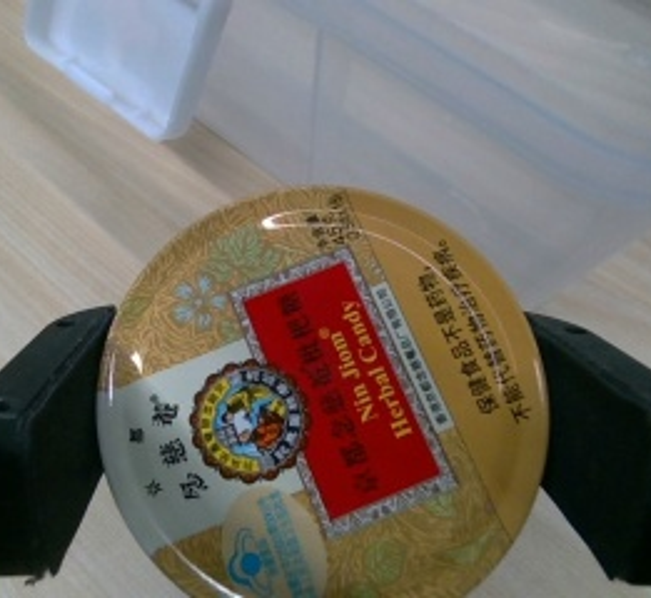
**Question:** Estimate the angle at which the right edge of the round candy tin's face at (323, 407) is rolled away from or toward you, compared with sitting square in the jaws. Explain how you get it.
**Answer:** Normal (right, down, forward): [0.10, -0.23, -0.97]
Line between the fingertips: [0.99, 0.01, 0.13]
Result: toward by 2 degrees

